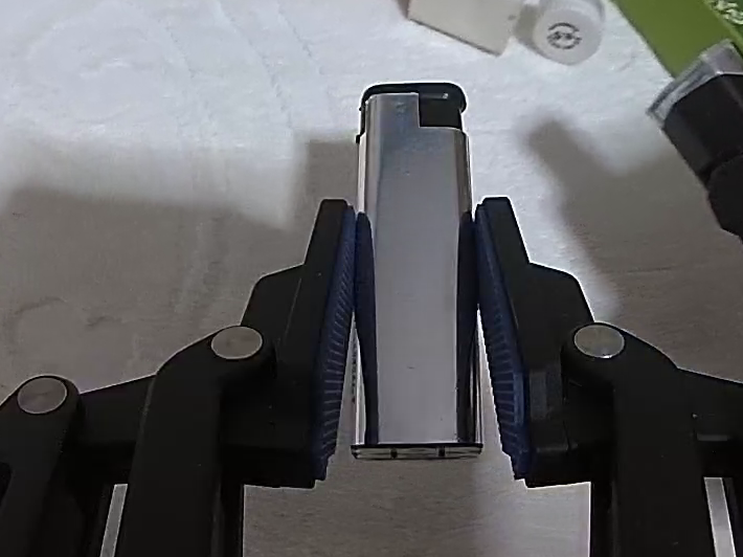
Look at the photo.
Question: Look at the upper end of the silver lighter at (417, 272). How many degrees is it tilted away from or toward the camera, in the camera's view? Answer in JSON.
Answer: {"direction": "away", "degrees": 23}

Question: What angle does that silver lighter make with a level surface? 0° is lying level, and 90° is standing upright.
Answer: 6 degrees.

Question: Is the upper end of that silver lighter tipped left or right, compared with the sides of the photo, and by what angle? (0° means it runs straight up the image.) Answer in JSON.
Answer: {"direction": "left", "degrees": 2}

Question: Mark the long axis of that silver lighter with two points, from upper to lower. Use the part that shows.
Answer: (411, 82) and (423, 459)

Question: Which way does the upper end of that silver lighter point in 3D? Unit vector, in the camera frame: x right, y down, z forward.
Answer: x=0.00, y=-0.94, z=0.35

